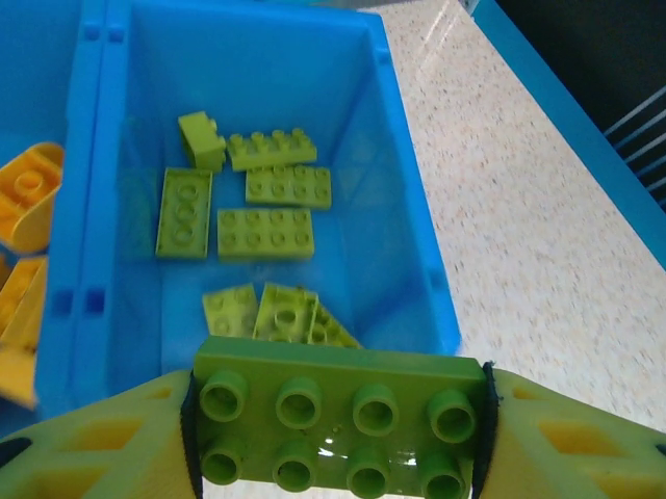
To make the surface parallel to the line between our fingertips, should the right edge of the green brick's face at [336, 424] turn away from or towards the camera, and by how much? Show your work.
Normal (right, down, forward): [-0.04, 0.24, -0.97]
Line between the fingertips: [1.00, 0.00, -0.02]
Result: turn it 1° away from the camera

